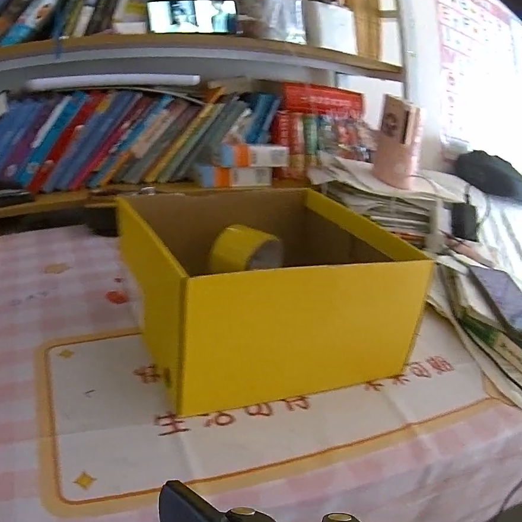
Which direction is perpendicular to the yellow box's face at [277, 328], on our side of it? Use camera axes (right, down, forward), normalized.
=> [0.45, 0.40, -0.80]
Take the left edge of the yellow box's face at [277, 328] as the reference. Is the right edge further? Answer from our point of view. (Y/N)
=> Y
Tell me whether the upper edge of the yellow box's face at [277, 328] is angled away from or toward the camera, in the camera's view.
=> Toward
